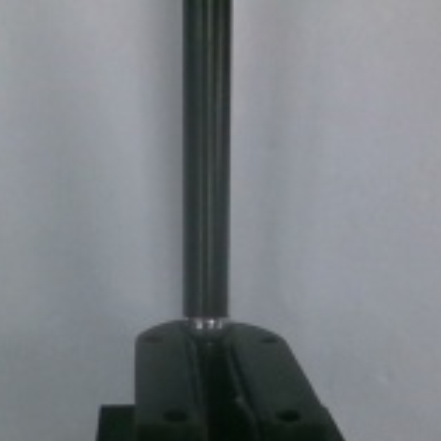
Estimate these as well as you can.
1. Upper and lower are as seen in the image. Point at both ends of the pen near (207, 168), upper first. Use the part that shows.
(209, 0) and (204, 316)
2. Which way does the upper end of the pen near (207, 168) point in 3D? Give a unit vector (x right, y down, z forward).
x=0.01, y=-1.00, z=0.03
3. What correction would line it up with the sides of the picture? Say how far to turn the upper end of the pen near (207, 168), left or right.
Turn it left by 1°.
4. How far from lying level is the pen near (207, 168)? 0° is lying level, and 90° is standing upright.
3°.
